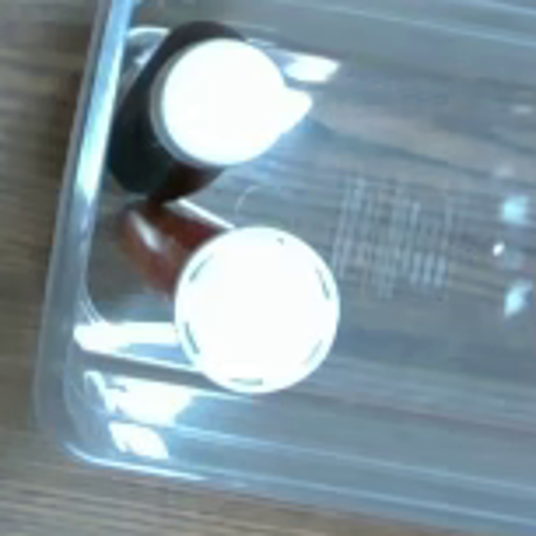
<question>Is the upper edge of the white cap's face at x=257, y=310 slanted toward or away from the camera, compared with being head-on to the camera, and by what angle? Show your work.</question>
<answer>Normal (right, down, forward): [0.20, 0.17, -0.97]
Result: toward by 12 degrees</answer>
